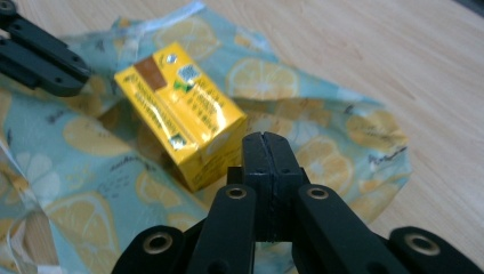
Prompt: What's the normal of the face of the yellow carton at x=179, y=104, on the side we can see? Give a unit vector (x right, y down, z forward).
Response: [0.03, -0.41, -0.91]

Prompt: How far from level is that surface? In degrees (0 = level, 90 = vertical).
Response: 3°.

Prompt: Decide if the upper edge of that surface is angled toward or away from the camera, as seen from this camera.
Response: Away from the camera.

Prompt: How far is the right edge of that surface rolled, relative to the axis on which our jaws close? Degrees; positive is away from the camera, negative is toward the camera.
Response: 1

